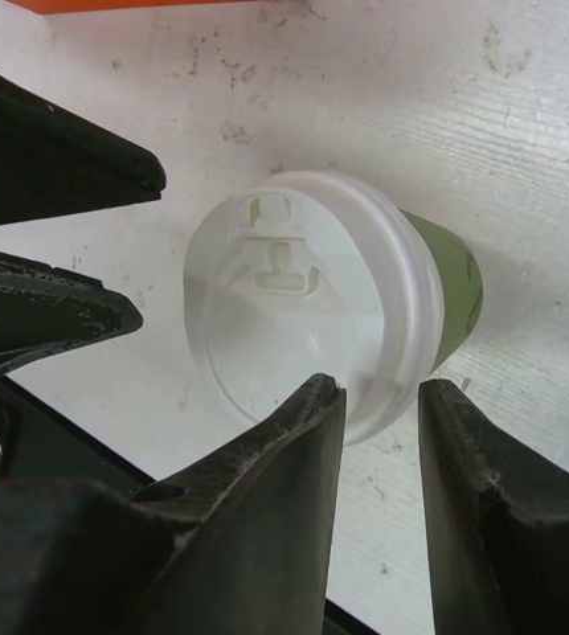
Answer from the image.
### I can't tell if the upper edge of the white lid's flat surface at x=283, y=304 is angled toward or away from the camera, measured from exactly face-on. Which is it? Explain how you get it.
Normal (right, down, forward): (-0.61, 0.20, -0.76)
Result: toward the camera

